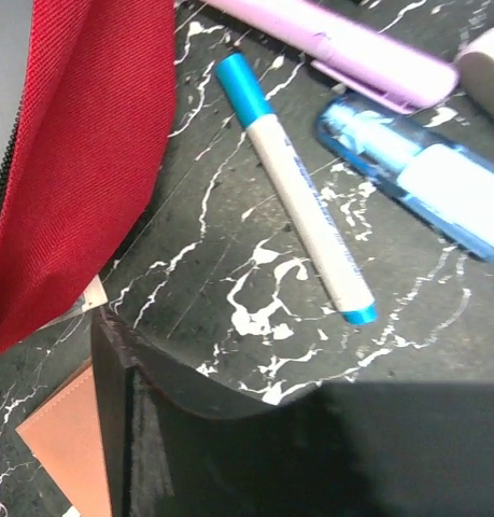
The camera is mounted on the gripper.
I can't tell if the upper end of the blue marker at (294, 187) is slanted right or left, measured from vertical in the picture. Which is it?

left

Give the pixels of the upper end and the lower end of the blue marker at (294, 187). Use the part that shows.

(227, 58) and (365, 323)

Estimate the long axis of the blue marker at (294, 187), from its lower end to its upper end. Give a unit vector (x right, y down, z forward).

[-0.42, -0.91, -0.06]

